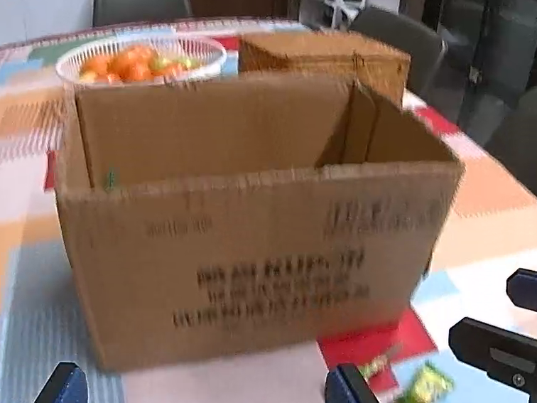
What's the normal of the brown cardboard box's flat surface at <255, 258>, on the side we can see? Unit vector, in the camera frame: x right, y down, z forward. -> x=0.28, y=0.59, z=-0.76
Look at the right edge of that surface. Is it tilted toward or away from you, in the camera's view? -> Away
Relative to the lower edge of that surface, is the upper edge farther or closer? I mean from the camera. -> Closer
